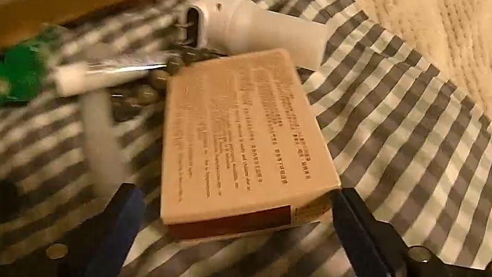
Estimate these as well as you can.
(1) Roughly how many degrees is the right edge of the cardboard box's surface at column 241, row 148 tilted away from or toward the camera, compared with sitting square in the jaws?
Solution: toward by 9 degrees
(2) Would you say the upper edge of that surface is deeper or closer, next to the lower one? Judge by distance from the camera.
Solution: deeper
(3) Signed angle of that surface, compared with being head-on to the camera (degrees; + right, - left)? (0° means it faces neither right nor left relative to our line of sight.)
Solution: -11
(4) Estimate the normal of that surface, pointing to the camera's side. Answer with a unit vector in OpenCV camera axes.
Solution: [-0.14, -0.64, -0.76]
